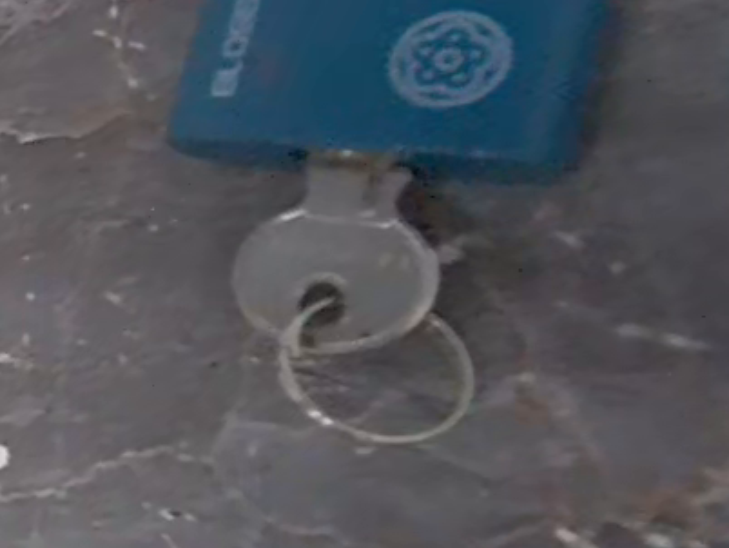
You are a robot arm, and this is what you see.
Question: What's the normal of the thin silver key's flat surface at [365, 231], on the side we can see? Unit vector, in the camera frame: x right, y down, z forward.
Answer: (-0.26, -0.20, -0.94)

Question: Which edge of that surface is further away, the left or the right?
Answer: The left edge

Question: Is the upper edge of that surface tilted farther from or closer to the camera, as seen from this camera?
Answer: Farther from the camera

